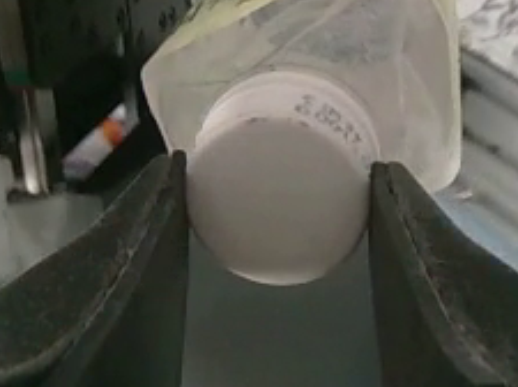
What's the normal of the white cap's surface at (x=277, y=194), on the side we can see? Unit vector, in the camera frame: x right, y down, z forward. [-0.07, 0.38, -0.92]
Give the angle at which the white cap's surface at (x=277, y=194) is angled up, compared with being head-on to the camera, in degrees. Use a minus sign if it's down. -22
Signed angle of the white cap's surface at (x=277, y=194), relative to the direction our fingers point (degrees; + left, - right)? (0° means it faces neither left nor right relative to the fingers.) 2
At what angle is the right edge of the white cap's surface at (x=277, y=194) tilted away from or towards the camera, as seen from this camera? Towards by 3°
